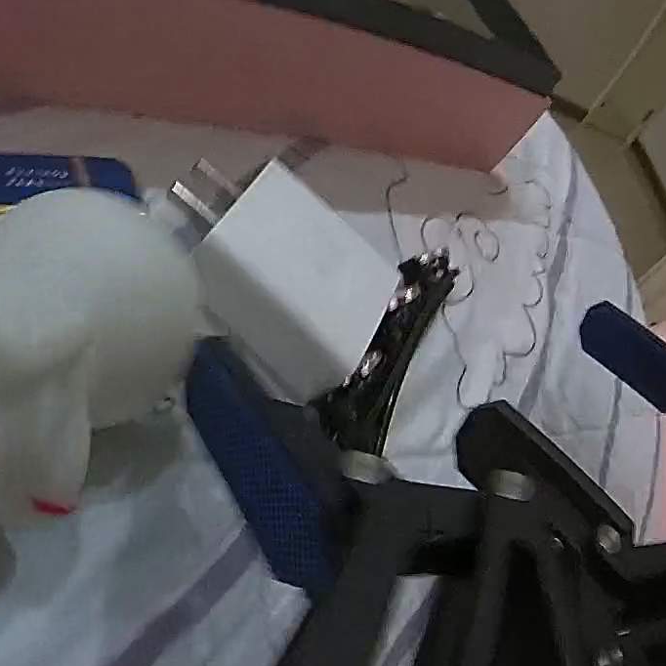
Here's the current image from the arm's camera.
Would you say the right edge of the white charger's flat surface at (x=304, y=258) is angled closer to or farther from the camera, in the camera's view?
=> farther
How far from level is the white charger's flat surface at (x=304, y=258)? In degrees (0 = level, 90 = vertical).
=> 2°
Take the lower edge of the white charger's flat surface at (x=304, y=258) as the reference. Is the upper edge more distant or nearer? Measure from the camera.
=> more distant
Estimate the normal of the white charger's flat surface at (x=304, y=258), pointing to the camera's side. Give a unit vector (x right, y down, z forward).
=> [0.59, -0.39, -0.71]
